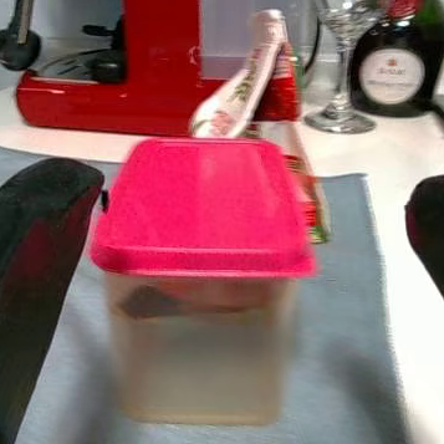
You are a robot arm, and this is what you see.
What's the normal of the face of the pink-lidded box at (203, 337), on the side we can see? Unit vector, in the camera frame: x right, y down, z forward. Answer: [-0.09, 0.54, -0.84]
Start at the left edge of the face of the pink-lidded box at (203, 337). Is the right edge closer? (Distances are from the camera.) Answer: Yes
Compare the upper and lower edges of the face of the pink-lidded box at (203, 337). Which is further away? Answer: The lower edge
